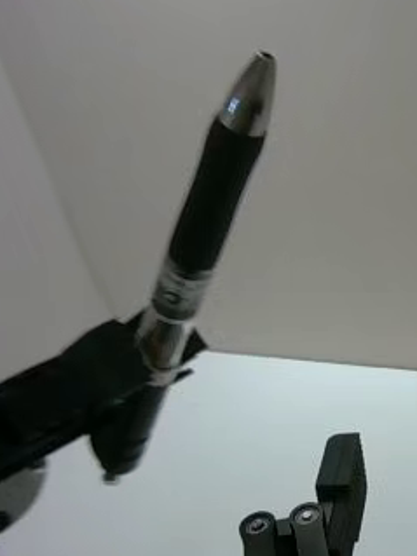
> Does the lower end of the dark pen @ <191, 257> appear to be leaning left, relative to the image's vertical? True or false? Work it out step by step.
Ends: lower <113, 480>; upper <265, 52>
Result: true
